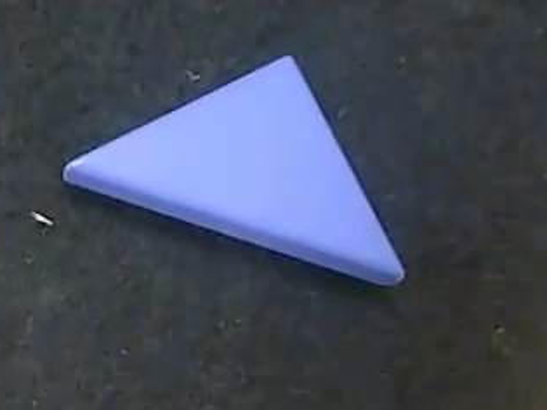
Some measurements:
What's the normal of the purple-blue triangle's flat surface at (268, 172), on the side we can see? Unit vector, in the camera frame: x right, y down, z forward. (0.35, -0.23, -0.91)
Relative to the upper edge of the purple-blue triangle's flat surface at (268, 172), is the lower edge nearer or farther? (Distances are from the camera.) nearer
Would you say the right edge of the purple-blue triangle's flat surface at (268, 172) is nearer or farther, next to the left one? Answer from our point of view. farther
